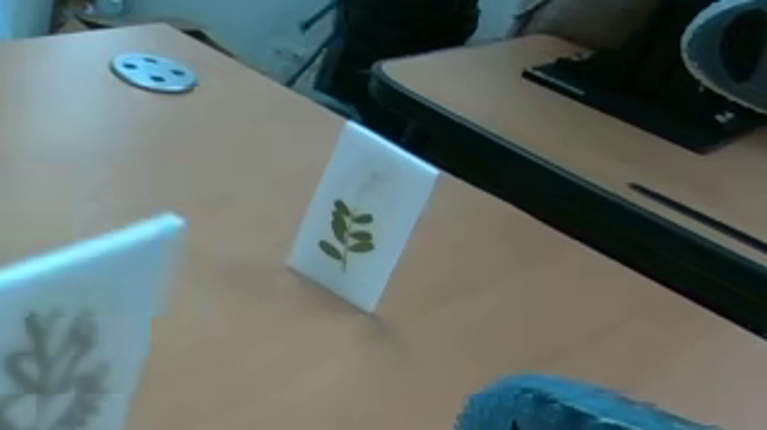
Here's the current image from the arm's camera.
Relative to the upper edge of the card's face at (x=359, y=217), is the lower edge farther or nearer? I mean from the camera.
farther
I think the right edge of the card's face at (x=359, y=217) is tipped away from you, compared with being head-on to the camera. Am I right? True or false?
false
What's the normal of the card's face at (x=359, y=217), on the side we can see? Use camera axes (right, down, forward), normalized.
x=-0.40, y=0.24, z=-0.89
